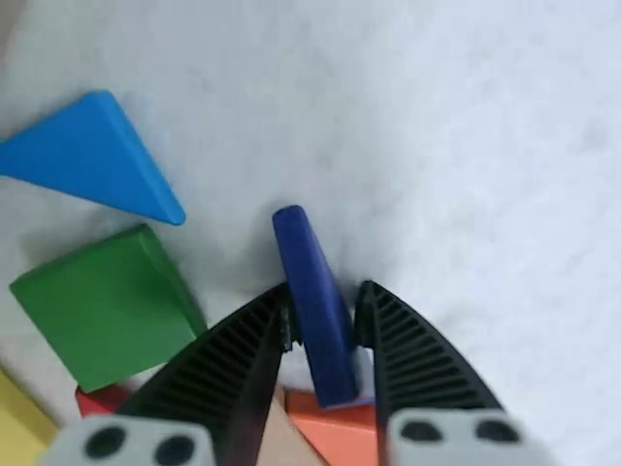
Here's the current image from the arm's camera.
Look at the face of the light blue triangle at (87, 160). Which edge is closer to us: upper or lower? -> Upper.
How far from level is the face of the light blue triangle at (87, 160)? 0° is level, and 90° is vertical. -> 1 deg.
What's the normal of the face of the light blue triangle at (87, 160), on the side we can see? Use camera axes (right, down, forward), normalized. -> [0.05, 0.29, -0.96]
